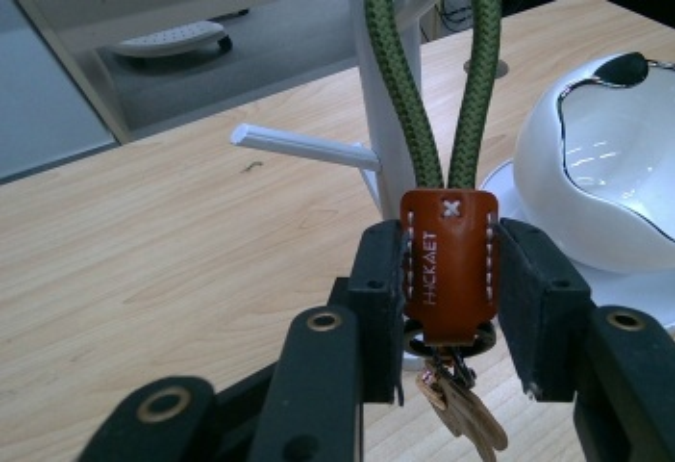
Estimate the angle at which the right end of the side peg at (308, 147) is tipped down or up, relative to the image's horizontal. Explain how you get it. Ends: right (381, 159); left (230, 133)
Result: Down by 10 degrees.
